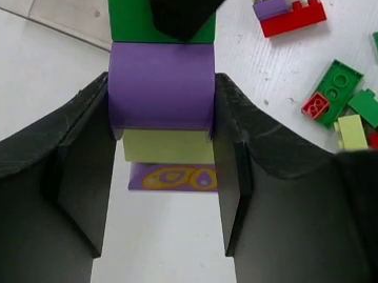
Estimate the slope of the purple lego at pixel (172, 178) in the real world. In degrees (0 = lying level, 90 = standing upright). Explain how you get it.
Ends: right (216, 179); left (129, 176)
Axis, left to right (right, down, forward): [1.00, 0.03, 0.05]
Up: [-0.33, 0.01, -0.94]
Result: 22°
